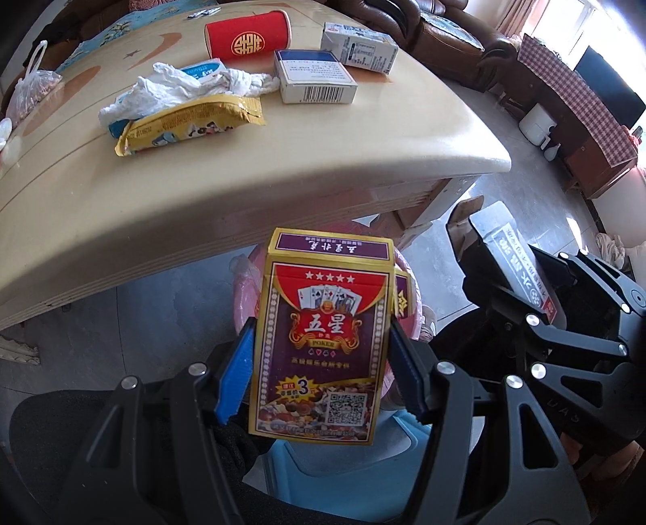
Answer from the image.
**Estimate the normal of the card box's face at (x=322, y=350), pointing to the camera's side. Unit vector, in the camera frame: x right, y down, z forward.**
[0.00, -0.22, -0.97]

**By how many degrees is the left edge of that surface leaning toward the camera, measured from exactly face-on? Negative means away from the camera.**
0

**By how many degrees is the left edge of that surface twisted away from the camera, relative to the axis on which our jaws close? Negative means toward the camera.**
1

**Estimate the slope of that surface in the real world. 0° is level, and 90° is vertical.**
12 degrees.

